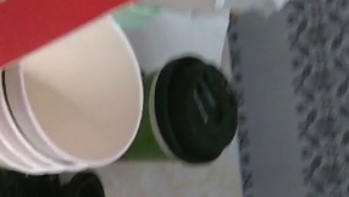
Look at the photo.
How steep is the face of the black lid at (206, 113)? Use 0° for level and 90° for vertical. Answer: 2°
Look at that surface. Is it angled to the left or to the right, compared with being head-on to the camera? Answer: to the right
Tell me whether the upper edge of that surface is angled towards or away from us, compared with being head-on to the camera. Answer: away from us
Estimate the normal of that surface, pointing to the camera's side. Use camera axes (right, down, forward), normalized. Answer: [0.81, -0.16, -0.57]
